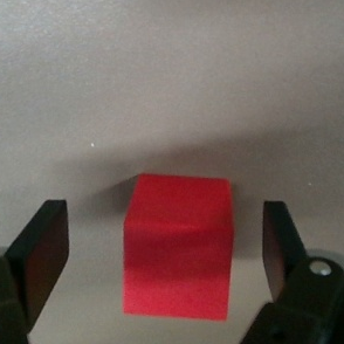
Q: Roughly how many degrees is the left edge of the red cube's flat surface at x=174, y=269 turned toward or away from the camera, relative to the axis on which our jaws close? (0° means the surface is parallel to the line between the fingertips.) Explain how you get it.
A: Normal (right, down, forward): [-0.14, 0.36, -0.92]
Line between the fingertips: [1.00, -0.01, -0.05]
Result: Away from the camera by 5°
